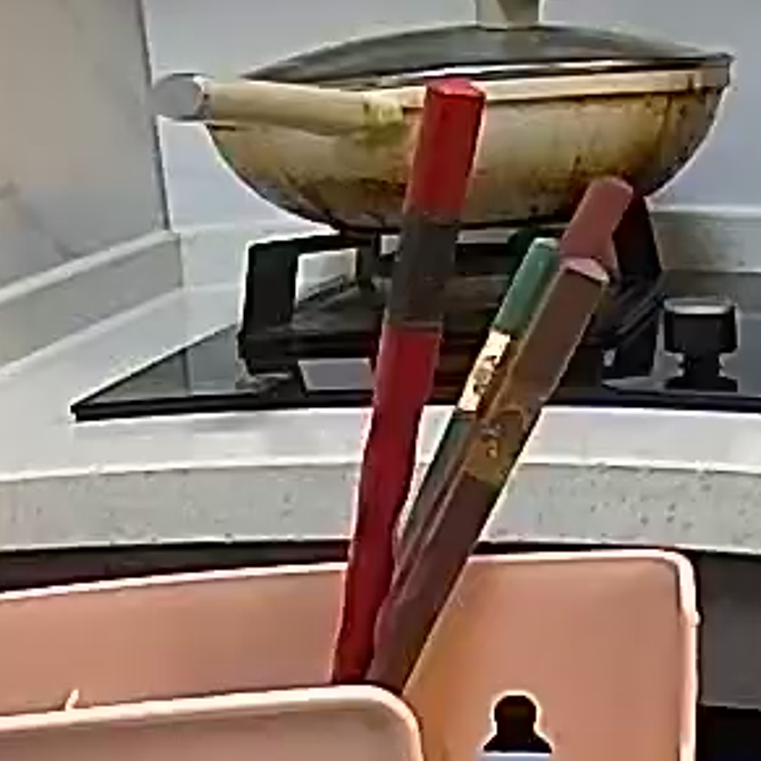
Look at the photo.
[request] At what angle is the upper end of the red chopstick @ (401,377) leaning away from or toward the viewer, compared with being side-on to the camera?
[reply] 21 deg toward
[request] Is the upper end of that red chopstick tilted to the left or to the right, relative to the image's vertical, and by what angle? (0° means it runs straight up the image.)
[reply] 10 deg right
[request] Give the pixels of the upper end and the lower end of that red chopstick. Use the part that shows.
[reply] (457,78) and (350,681)
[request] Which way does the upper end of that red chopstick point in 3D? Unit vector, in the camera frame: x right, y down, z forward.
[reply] (0.14, -0.93, -0.35)
